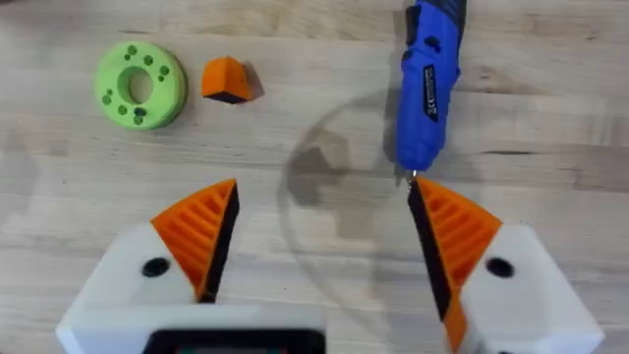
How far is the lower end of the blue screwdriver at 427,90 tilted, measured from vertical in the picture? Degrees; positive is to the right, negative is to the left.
-8
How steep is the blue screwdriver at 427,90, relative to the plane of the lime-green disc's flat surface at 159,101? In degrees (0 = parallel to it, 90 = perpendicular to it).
3 degrees
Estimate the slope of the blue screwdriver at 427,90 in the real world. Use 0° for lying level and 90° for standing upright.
3 degrees
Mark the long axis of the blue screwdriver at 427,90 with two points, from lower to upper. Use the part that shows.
415,171 and 440,0
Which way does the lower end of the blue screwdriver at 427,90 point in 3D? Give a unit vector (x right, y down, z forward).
x=-0.13, y=0.99, z=0.08
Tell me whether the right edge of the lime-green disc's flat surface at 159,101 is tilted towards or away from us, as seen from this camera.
Towards
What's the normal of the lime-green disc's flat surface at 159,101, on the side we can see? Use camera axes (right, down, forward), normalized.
x=-0.09, y=0.12, z=-0.99
